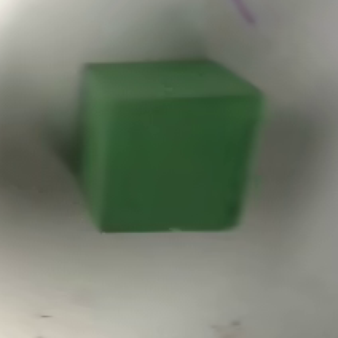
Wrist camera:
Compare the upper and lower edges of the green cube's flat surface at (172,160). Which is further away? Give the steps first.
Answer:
Normal (right, down, forward): [0.28, 0.37, -0.89]
Result: lower
